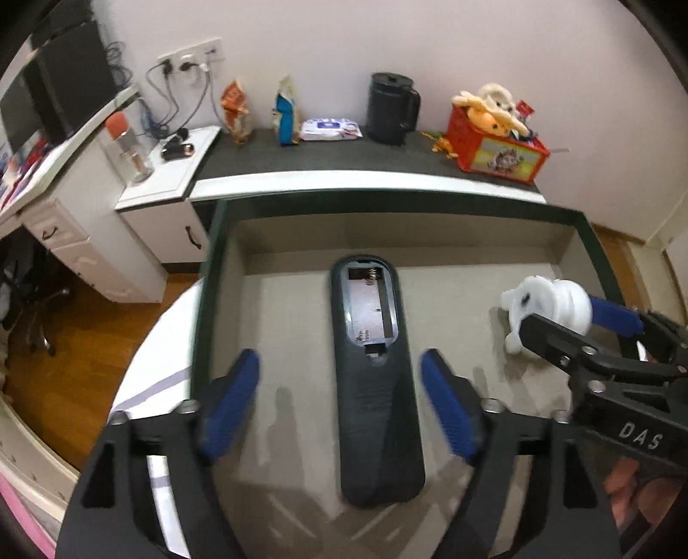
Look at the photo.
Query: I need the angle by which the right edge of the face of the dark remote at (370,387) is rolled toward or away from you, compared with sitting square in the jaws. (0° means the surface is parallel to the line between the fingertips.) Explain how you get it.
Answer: Normal (right, down, forward): [0.05, -0.45, -0.89]
Line between the fingertips: [1.00, 0.01, 0.04]
Result: away by 1 degree
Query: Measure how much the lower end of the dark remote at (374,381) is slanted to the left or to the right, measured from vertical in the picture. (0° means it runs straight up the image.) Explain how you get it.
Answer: Ends: lower (384,506); upper (359,254)
Result: right by 6 degrees
